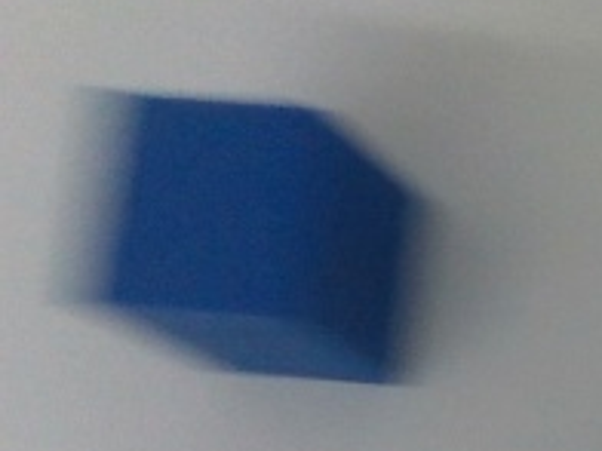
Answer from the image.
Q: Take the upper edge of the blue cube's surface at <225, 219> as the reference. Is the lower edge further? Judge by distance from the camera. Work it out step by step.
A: Normal (right, down, forward): (-0.35, -0.32, -0.88)
Result: no
